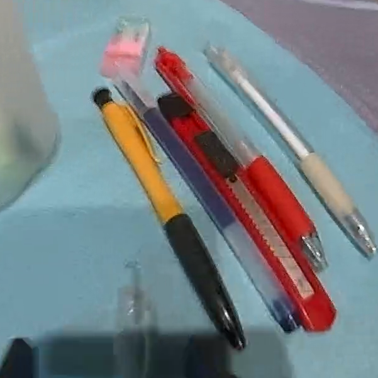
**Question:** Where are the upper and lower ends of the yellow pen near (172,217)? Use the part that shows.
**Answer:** (101,87) and (238,350)

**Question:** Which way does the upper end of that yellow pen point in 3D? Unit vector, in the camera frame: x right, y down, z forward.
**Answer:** x=-0.43, y=-0.75, z=0.50

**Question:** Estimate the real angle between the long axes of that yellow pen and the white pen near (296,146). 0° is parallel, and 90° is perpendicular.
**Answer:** 1°.

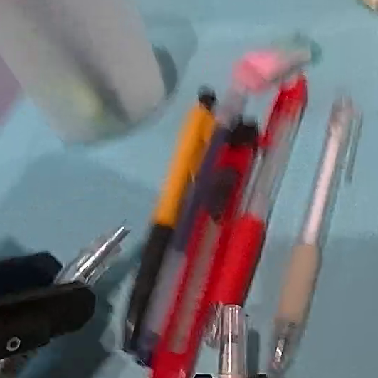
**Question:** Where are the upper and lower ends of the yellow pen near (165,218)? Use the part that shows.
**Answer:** (212,90) and (124,349)

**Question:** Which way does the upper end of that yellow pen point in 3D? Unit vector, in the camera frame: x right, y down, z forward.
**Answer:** x=0.26, y=-0.80, z=0.54

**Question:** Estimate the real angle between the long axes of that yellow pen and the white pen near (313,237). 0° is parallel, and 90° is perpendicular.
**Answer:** 6°.

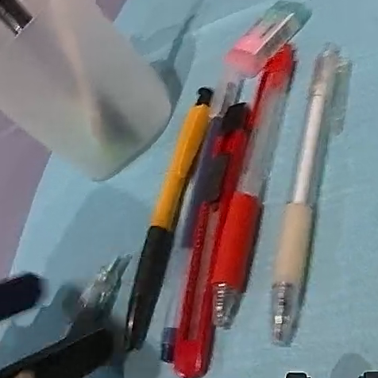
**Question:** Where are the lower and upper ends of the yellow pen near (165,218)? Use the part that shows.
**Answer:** (132,351) and (207,88)

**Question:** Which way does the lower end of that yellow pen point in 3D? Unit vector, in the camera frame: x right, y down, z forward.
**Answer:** x=-0.25, y=0.86, z=-0.45

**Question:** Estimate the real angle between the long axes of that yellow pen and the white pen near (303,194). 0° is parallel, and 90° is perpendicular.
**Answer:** 2°.

